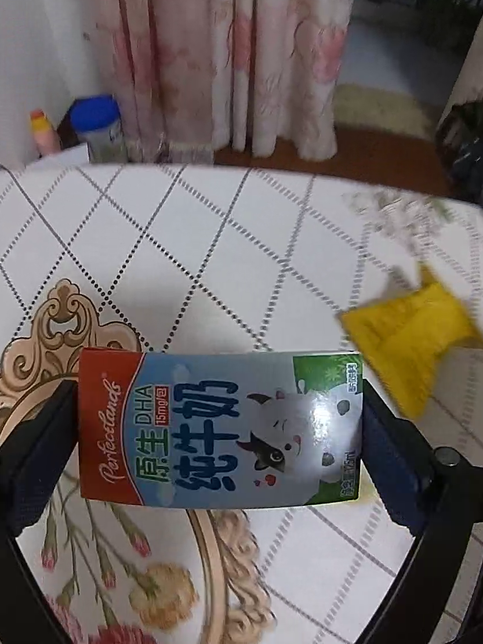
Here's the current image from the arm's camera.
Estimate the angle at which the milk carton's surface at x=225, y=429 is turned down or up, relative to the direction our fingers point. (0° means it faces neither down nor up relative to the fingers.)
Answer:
up by 32°
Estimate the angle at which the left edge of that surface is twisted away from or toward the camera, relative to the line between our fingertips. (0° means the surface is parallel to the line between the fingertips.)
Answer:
away by 2°
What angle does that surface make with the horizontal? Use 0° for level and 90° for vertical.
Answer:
11°
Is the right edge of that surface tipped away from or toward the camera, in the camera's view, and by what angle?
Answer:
away by 1°
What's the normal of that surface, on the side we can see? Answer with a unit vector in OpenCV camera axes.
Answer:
(0.05, -0.19, -0.98)
